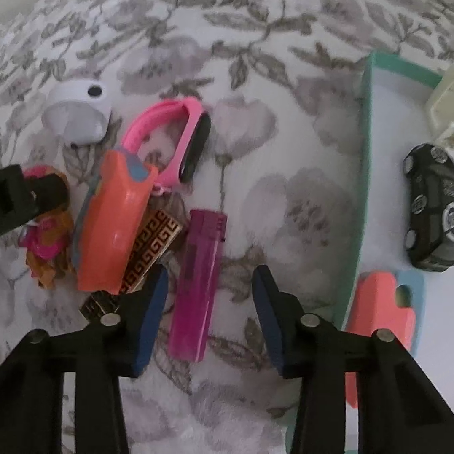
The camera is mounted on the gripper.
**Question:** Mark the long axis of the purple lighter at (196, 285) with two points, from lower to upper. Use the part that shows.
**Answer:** (184, 360) and (209, 210)

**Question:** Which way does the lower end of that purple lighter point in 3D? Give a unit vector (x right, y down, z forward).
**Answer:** [-0.15, 0.98, -0.12]

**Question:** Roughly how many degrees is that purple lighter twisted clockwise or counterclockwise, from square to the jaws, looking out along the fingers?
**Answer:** 10 degrees CW

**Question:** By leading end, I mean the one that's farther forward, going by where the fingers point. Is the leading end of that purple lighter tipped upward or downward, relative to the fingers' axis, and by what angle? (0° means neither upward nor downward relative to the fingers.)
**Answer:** 64 degrees up

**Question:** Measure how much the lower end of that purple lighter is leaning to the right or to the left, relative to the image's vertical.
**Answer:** 9 degrees left

